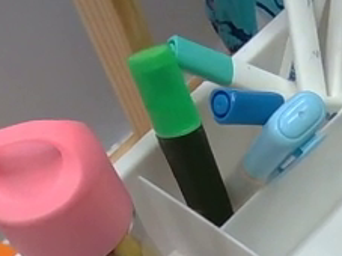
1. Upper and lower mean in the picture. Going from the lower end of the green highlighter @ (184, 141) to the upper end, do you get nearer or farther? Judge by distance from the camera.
nearer
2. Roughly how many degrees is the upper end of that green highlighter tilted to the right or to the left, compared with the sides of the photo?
21 deg to the left
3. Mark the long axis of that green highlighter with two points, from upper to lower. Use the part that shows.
(147, 48) and (217, 227)
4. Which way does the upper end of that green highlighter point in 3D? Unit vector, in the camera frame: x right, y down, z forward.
[-0.37, -0.90, -0.23]
